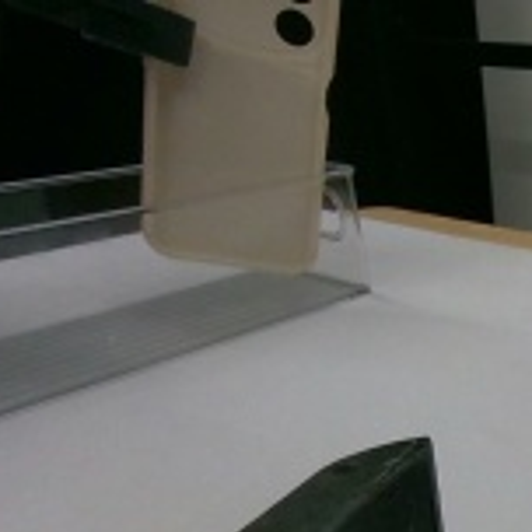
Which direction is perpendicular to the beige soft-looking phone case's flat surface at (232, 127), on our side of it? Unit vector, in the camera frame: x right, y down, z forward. (-0.28, 0.08, -0.96)
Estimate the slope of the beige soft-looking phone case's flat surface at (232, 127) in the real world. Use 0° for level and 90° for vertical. 76 degrees.
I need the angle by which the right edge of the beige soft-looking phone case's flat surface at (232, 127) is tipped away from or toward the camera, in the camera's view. Toward by 17 degrees.
